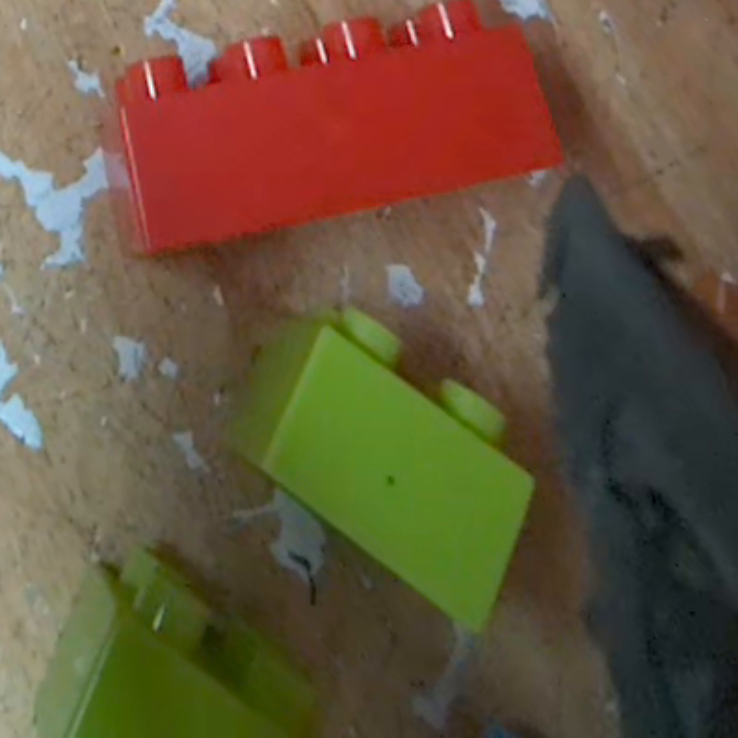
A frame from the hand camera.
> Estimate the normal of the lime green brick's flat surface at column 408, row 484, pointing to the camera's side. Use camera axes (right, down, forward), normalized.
(0.22, 0.07, -0.97)
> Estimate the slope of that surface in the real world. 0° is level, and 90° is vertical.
3 deg
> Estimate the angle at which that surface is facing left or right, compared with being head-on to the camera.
right by 14 deg
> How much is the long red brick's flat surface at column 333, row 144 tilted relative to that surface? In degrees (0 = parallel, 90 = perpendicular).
11 deg
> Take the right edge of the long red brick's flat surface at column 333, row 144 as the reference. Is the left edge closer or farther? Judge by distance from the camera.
closer
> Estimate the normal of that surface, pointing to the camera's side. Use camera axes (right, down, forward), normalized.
(0.26, 0.26, -0.93)
